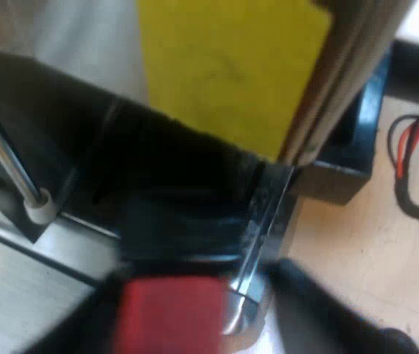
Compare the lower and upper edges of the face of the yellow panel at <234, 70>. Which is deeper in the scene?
Lower

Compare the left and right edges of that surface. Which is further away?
Left

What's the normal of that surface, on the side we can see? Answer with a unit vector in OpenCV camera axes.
(-0.32, 0.84, -0.43)

